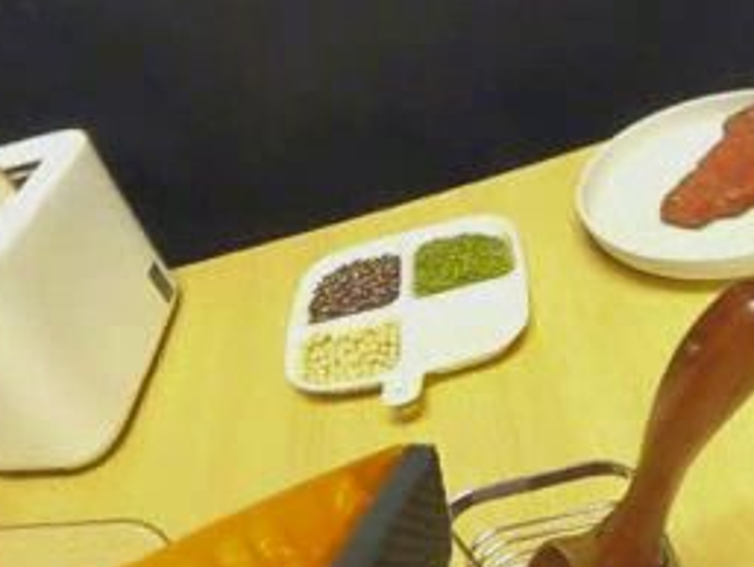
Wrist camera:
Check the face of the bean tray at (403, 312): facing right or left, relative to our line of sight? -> Left
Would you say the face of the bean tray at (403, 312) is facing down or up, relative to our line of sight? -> Up
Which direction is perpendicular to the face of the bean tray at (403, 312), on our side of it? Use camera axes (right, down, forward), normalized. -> [-0.38, -0.75, -0.55]
